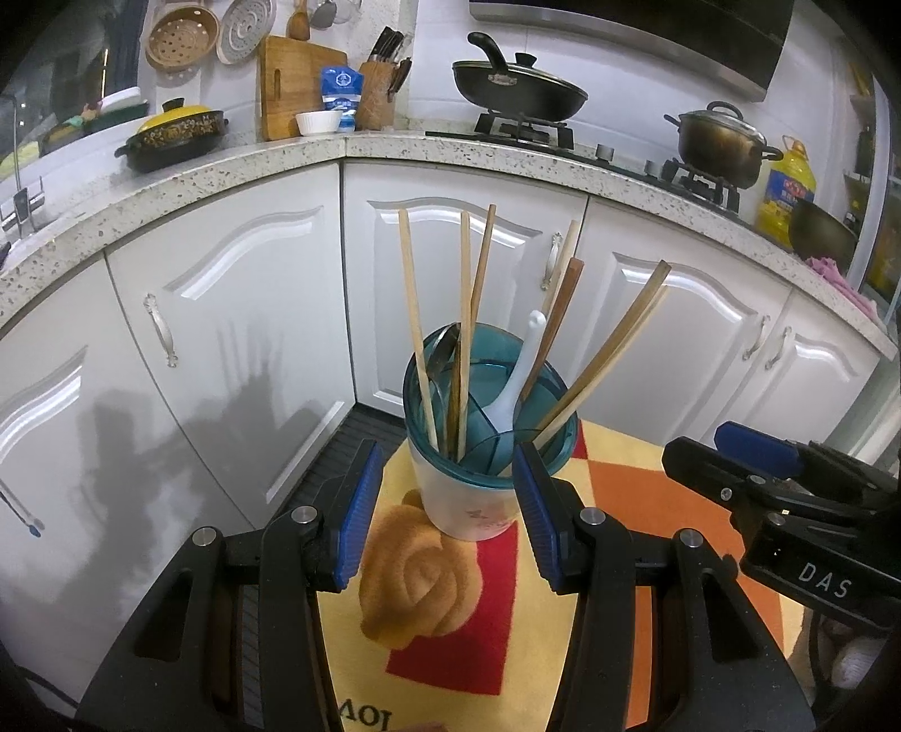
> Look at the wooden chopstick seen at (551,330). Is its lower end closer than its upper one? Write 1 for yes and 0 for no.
0
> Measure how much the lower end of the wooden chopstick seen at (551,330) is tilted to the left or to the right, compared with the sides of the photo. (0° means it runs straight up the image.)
Left by 21 degrees.
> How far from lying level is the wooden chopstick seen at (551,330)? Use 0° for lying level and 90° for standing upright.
73 degrees.
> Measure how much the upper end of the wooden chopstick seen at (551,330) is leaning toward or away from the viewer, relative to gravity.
Away by 17 degrees.
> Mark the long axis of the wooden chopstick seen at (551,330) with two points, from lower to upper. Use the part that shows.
(522,402) and (577,258)
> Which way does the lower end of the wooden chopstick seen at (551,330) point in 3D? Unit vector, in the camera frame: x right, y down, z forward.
x=-0.27, y=0.87, z=0.40
